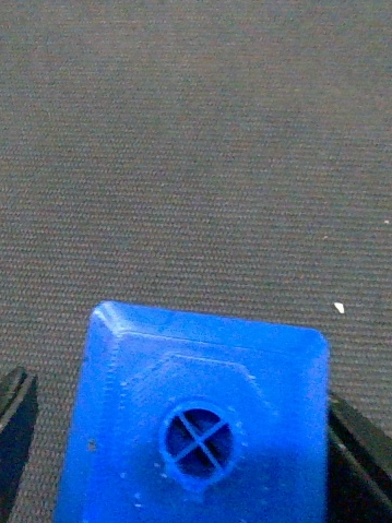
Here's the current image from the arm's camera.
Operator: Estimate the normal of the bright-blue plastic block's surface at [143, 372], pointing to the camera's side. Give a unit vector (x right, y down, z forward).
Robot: [0.10, -0.36, -0.93]
